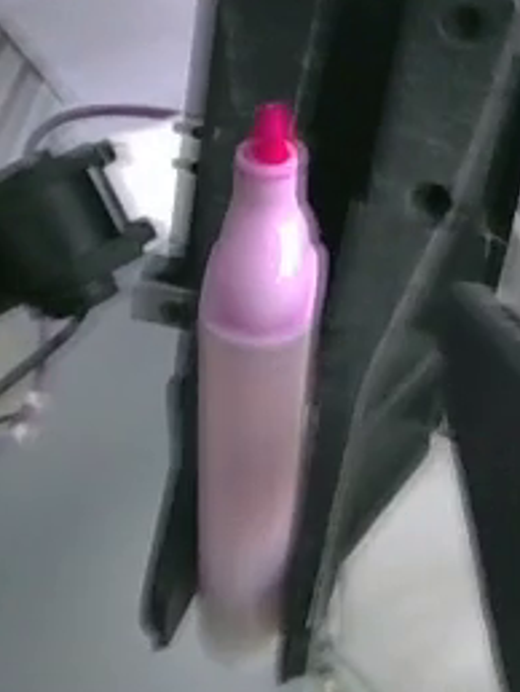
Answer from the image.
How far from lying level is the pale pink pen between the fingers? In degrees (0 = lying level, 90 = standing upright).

35 degrees

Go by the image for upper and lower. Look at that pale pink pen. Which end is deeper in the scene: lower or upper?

the lower end

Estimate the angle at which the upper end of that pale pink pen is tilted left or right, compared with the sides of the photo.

4 degrees right

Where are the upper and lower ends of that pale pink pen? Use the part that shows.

(275,105) and (233,656)

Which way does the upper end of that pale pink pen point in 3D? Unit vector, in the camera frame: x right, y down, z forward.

[0.06, -0.78, -0.62]

